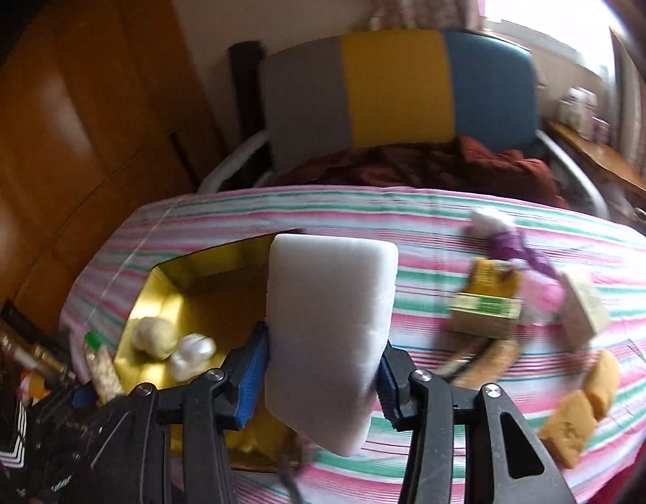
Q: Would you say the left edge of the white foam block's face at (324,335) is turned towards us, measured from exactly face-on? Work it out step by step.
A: Normal (right, down, forward): x=-0.49, y=-0.06, z=-0.87
Result: No
